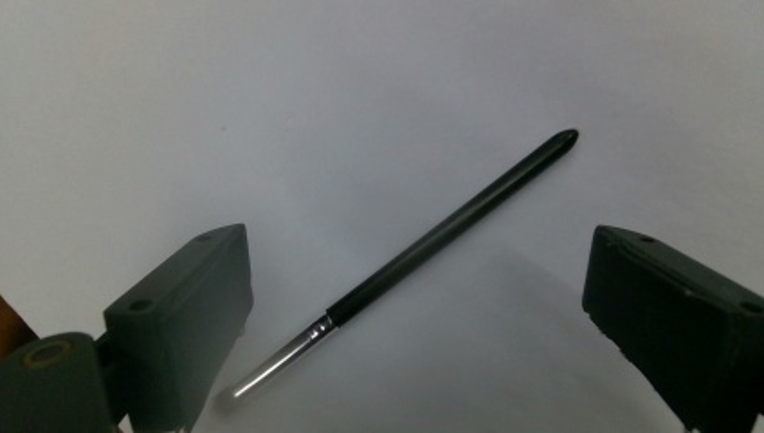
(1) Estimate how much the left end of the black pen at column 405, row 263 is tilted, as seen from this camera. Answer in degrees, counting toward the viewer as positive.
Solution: -3
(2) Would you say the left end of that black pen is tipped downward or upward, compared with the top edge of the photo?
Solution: down
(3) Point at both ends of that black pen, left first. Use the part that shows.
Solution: column 227, row 399 and column 577, row 130
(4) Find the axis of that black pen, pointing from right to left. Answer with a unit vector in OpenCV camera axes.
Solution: [-0.79, 0.61, 0.02]
